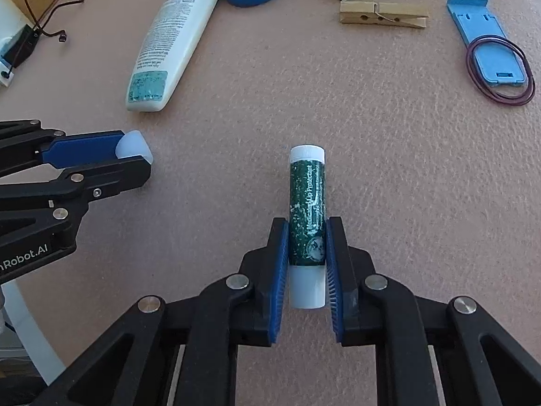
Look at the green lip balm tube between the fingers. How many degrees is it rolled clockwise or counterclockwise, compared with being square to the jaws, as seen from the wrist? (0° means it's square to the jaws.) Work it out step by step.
Ends: upper <307, 145>; lower <306, 308>
Axis, lower to upper (right, down, forward): x=0.03, y=-0.99, z=0.11
Fingers: x=0.11, y=-0.42, z=0.90
Result: 0°

